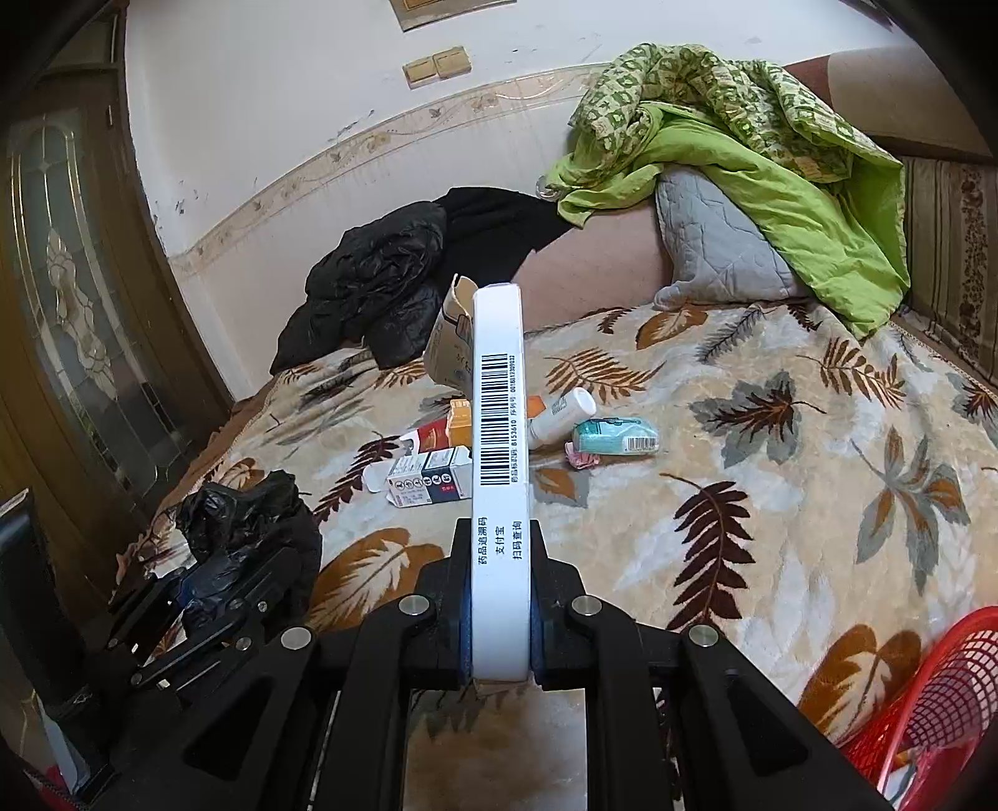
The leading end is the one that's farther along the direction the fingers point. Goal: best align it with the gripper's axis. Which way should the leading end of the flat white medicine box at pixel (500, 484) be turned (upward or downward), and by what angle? turn it 56° downward
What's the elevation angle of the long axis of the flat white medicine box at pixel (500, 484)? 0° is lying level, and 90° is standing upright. 37°
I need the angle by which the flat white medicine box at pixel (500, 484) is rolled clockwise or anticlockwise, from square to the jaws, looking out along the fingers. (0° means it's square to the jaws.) 0°
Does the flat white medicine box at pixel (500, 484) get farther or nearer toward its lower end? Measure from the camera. nearer
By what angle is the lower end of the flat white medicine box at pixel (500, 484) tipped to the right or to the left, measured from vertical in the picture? 0°
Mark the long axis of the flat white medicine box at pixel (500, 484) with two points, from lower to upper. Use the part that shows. (500, 684) and (499, 283)
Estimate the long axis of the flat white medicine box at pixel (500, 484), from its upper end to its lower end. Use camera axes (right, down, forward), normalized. x=0.00, y=0.92, z=-0.39
